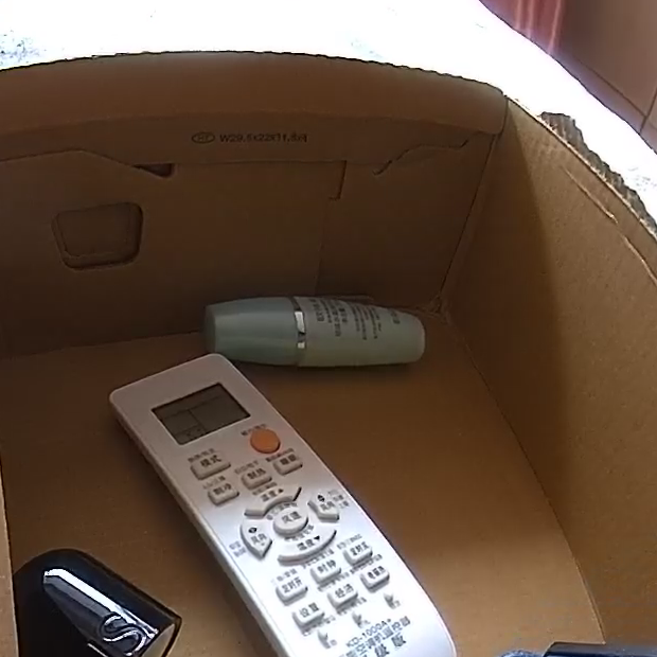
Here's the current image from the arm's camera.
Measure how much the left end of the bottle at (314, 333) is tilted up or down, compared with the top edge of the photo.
3° up
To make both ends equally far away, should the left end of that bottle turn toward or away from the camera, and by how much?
turn it 21° away from the camera
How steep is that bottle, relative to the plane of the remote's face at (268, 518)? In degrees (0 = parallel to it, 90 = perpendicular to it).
4°
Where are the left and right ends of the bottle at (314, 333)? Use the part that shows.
(203, 329) and (424, 342)
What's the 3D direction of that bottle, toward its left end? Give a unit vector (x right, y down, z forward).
x=-0.93, y=-0.02, z=-0.36
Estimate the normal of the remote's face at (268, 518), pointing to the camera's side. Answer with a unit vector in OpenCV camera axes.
x=0.17, y=-0.79, z=-0.59
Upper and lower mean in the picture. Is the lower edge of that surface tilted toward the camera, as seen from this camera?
yep
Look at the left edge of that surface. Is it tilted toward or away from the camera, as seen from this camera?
toward
